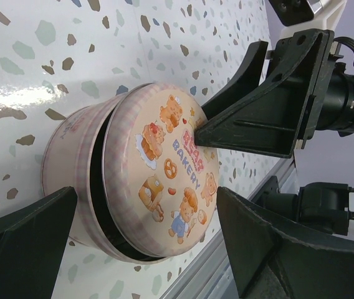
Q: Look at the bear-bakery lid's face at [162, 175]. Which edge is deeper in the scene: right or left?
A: right
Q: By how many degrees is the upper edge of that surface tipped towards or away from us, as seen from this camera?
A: away by 4 deg
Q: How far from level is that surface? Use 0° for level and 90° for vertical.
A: 5 deg
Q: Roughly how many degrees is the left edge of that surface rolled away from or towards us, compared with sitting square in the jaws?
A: towards by 51 deg
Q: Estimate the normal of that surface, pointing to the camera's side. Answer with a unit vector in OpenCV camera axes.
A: (0.83, -0.11, -0.55)
